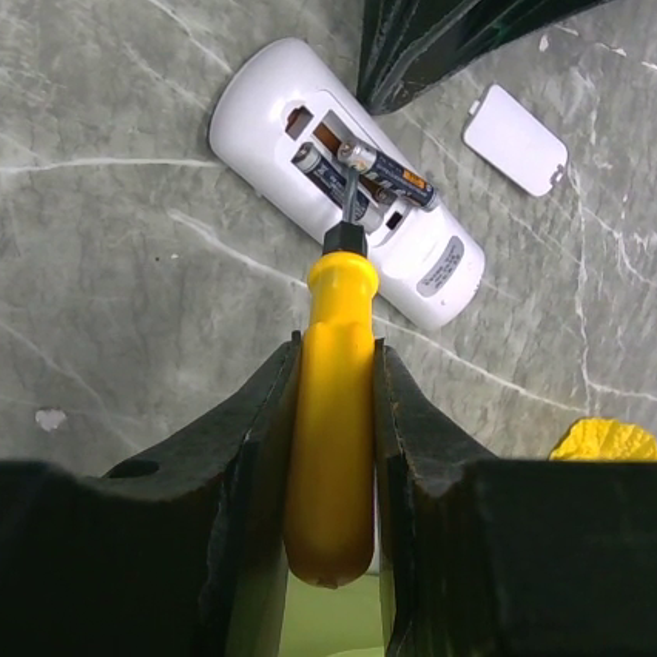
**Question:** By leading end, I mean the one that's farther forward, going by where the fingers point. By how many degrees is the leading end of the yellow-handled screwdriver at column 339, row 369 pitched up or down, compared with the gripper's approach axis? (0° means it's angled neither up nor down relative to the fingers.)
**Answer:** Down by 6°

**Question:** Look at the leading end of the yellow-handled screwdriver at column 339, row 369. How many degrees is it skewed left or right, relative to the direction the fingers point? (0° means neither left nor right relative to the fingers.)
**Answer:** Right by 1°

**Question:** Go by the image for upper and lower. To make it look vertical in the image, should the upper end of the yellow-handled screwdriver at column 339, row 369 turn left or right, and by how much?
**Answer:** Turn it left by 4°

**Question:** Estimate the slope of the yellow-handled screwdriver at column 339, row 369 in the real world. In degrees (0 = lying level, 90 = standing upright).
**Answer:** 52°

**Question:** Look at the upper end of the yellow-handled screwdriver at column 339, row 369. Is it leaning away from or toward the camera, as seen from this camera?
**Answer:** Away

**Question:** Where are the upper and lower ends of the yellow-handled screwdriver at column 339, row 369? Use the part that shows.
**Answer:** column 352, row 170 and column 324, row 586

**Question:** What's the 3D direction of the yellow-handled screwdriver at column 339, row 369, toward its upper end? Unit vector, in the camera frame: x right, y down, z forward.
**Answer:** (0.06, -0.74, 0.66)

